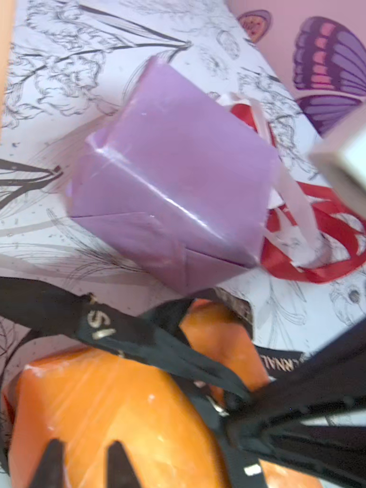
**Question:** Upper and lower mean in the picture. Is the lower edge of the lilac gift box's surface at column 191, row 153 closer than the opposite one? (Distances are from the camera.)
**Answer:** yep

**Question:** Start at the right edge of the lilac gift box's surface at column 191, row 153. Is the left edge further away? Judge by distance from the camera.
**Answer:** nope

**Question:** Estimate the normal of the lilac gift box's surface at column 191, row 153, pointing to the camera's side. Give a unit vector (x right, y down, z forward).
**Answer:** x=0.57, y=-0.45, z=-0.69

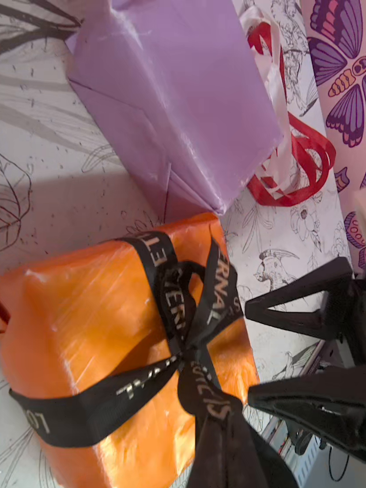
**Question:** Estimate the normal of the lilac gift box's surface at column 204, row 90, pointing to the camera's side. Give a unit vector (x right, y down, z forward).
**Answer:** x=0.62, y=-0.09, z=-0.78

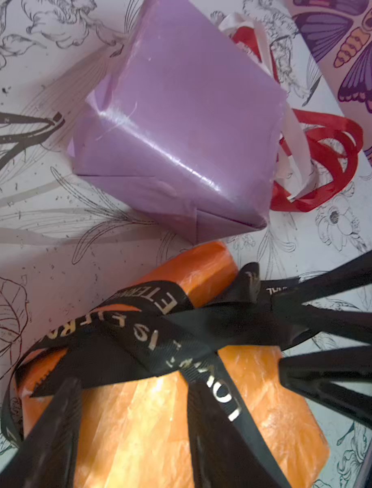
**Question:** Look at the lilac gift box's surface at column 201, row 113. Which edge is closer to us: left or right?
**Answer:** the left edge

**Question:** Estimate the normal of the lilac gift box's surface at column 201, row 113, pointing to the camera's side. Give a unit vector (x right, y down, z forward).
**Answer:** x=0.57, y=-0.20, z=-0.79

